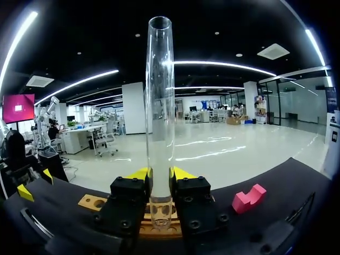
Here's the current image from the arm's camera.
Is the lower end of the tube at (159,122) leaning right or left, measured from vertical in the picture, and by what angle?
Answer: 1 degree right.
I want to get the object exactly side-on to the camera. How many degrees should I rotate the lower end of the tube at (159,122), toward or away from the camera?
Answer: Turn it 6 degrees toward the camera.
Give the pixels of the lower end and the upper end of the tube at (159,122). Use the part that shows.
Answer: (162,229) and (159,17)
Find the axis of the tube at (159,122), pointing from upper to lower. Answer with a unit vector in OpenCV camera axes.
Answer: (0.01, 1.00, 0.08)
